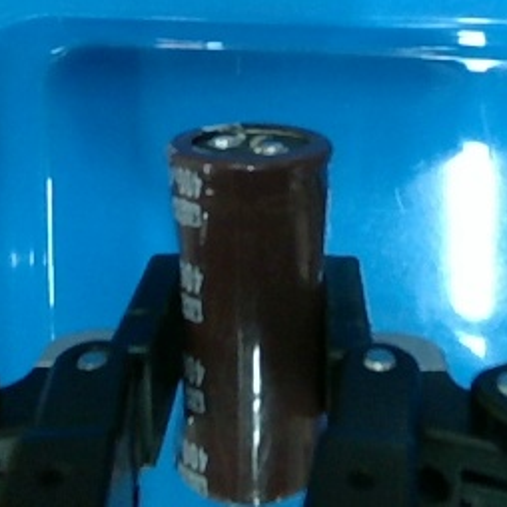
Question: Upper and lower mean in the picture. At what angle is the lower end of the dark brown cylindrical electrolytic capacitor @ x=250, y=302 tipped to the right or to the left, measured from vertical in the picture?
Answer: 0°

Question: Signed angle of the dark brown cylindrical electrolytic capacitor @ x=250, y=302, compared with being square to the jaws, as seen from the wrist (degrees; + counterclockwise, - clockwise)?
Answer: -2

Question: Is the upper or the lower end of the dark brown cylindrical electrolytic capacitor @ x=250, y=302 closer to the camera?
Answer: Upper

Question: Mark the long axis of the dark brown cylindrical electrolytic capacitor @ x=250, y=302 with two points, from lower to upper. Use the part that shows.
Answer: x=250, y=506 and x=250, y=125

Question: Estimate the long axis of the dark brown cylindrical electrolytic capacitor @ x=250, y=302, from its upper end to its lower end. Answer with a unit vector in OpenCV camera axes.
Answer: (0.01, 0.92, 0.38)

